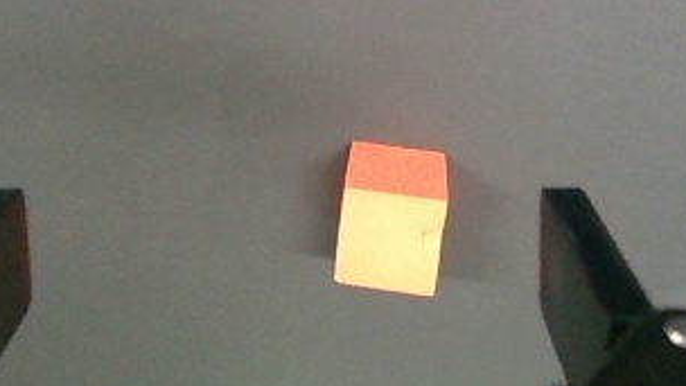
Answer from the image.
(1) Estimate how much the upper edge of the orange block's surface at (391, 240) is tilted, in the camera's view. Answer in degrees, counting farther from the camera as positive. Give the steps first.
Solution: Normal (right, down, forward): [-0.04, 0.46, -0.89]
Result: -30
